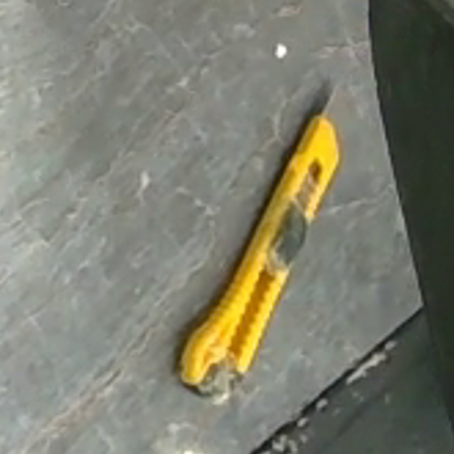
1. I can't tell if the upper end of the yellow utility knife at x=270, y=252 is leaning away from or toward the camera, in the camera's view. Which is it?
Away from the camera
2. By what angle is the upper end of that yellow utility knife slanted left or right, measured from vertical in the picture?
Right by 25 degrees
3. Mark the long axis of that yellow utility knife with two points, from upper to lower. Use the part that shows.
x=334, y=118 and x=203, y=394
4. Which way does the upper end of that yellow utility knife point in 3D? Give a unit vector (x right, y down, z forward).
[0.44, -0.80, 0.40]
